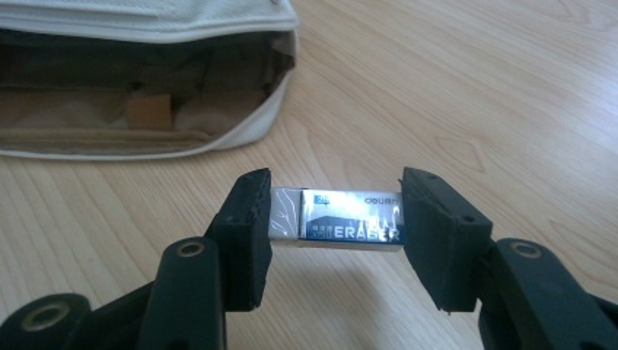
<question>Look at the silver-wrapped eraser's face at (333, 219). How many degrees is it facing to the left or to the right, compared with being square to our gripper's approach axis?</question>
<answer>to the left by 6°</answer>
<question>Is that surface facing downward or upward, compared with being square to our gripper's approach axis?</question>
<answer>upward</answer>
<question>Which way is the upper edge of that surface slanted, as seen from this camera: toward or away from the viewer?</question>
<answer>away from the viewer</answer>
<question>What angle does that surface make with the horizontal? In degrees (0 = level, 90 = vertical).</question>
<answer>14°</answer>
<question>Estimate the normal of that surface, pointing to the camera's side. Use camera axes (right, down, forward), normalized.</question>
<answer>[-0.07, -0.30, -0.95]</answer>
